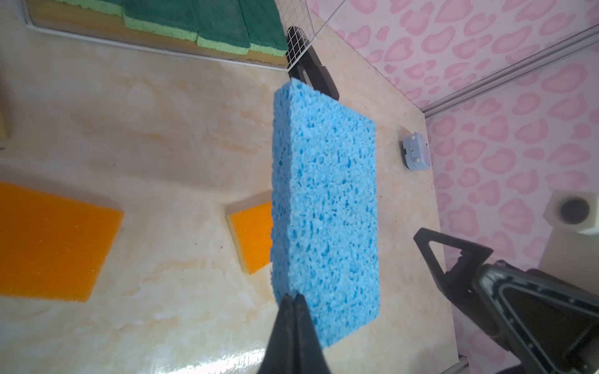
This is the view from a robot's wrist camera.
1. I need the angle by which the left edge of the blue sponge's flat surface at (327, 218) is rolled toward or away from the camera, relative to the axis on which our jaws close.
toward the camera by 36°
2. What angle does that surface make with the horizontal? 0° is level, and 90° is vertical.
5°
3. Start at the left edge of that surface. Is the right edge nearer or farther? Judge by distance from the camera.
farther
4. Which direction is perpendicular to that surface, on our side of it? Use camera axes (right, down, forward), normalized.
[0.62, -0.11, -0.77]
